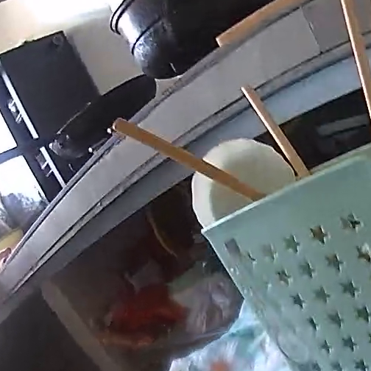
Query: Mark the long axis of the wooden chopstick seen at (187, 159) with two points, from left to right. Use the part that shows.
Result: (113, 122) and (261, 199)
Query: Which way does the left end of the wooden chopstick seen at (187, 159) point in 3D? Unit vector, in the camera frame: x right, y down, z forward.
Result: (-0.87, -0.48, 0.12)
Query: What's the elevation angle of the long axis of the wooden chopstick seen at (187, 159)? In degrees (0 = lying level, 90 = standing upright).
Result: 65 degrees
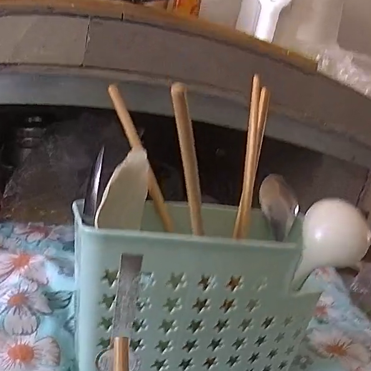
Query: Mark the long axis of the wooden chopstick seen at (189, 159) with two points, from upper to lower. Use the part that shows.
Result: (177, 83) and (198, 236)
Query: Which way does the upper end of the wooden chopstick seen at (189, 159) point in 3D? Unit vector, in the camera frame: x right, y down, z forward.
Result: (-0.10, -0.77, -0.63)
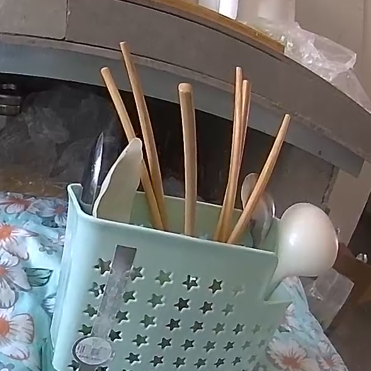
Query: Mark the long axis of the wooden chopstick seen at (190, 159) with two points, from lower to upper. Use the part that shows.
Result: (189, 235) and (184, 83)
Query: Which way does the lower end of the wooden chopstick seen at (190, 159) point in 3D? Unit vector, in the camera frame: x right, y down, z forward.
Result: (-0.02, 0.73, 0.69)
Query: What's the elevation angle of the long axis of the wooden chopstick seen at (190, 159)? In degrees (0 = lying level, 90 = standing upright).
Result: 61 degrees
